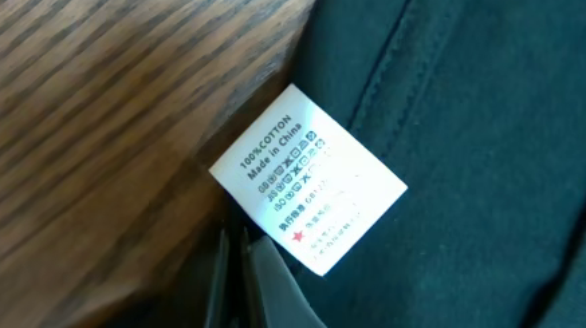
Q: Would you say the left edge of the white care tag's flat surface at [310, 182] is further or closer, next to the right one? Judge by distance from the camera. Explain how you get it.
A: Normal (right, down, forward): [0.19, 0.21, -0.96]
Result: closer
